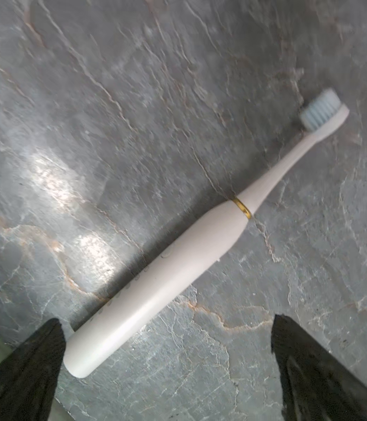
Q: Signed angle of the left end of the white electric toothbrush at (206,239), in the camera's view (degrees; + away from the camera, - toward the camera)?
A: 2
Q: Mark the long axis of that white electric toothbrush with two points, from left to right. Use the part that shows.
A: (69,372) and (348,102)
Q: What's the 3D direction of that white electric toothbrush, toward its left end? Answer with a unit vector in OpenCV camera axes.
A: (-0.74, 0.68, 0.01)
